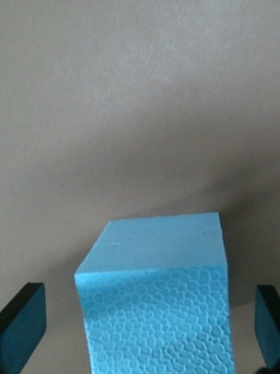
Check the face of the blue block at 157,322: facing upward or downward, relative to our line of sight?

down

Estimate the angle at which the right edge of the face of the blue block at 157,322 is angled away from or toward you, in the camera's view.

toward by 5 degrees

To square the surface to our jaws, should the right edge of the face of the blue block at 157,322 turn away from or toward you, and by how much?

turn it away from me by 2 degrees

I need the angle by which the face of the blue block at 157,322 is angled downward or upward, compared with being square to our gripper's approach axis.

down by 2 degrees

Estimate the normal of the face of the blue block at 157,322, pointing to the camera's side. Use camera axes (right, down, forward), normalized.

x=-0.12, y=0.20, z=-0.97

